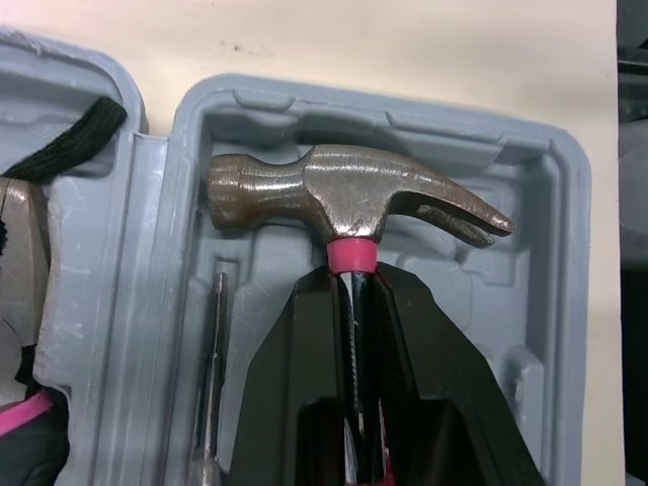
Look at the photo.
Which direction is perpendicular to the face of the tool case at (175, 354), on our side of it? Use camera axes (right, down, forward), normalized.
[0.06, -0.07, -1.00]
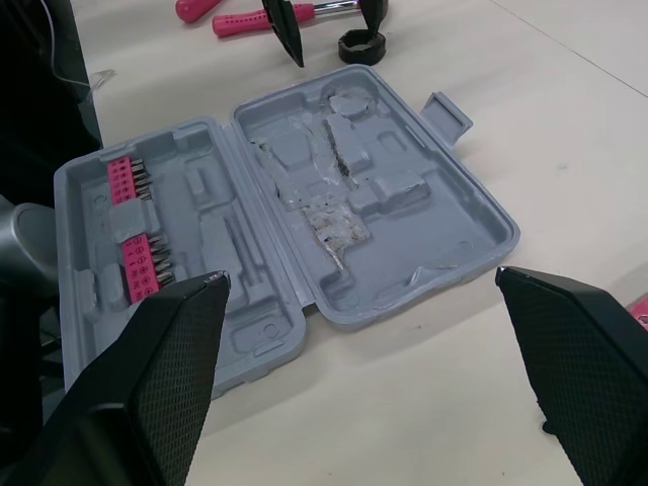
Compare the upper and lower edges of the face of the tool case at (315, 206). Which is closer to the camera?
The lower edge
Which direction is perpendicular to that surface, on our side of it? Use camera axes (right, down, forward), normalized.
[-0.10, -0.56, -0.82]
